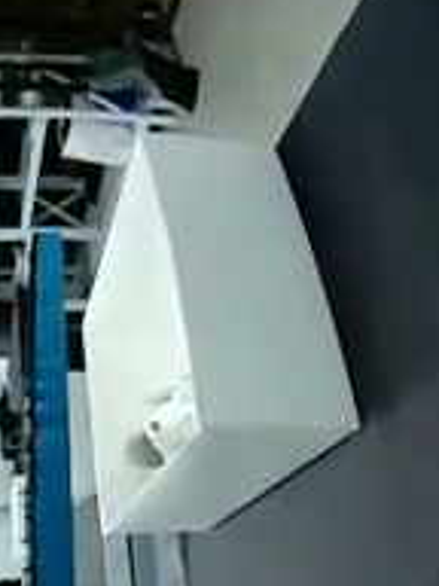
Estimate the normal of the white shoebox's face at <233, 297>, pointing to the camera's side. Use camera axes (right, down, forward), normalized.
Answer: [0.39, -0.55, -0.74]
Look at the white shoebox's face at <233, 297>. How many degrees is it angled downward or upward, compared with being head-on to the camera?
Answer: 36° upward
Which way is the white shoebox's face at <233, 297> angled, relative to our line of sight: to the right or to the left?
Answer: To the right
